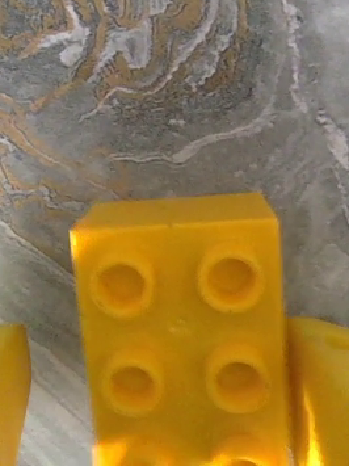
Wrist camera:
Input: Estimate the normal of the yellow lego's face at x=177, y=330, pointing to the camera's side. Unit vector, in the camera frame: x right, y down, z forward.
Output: x=0.01, y=0.27, z=-0.96
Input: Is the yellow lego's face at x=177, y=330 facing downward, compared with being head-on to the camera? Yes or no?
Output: yes
